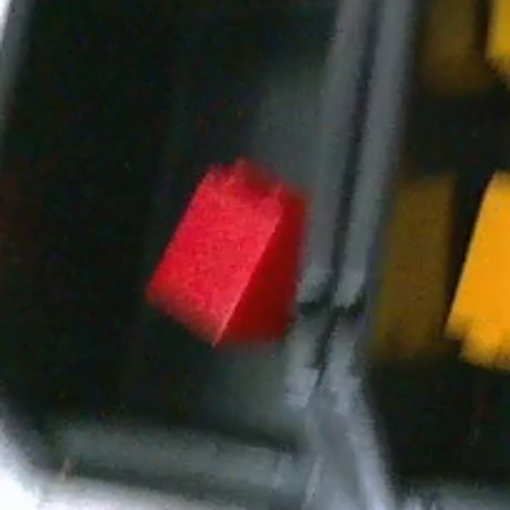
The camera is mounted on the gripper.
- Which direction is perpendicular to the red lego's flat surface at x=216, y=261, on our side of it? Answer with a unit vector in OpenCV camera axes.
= (-0.50, -0.20, -0.84)
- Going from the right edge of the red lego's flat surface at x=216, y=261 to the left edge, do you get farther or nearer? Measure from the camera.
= Farther.
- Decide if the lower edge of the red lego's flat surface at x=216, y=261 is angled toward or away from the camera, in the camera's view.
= Toward the camera.
